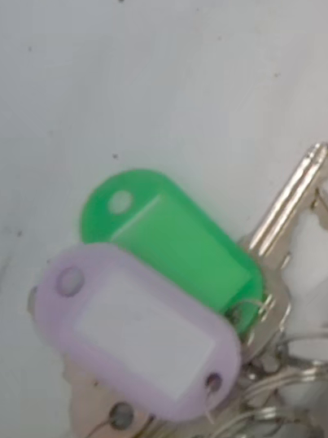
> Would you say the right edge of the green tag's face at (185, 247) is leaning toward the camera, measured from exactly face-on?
Yes.
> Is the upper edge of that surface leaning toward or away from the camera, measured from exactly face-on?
Away from the camera.
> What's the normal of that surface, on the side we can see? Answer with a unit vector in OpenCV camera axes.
(-0.41, -0.23, -0.88)
